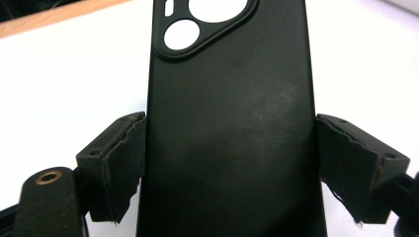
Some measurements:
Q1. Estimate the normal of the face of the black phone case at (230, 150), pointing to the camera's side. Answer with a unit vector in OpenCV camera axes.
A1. [-0.16, -0.16, -0.97]

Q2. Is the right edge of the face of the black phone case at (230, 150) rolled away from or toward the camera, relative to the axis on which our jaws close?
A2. Toward.

